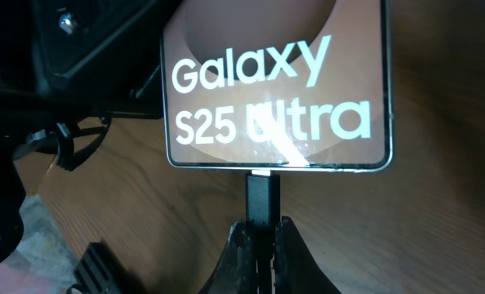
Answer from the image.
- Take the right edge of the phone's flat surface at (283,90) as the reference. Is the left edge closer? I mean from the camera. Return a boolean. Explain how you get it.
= Normal (right, down, forward): [-0.44, 0.09, -0.89]
Result: false
